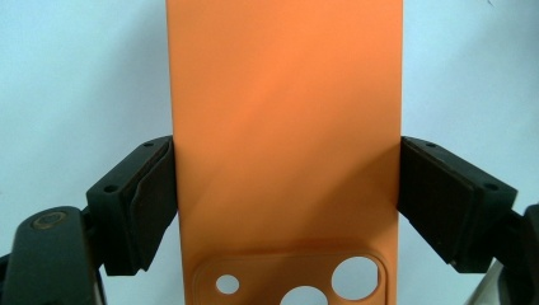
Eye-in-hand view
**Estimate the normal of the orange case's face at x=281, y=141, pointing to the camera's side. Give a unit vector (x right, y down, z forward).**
(0.03, 0.08, -1.00)

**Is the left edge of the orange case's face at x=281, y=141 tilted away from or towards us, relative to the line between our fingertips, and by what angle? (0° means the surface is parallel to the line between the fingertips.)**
2 degrees towards.

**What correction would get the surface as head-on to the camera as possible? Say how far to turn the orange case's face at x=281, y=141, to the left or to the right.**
Turn it 4 degrees left.

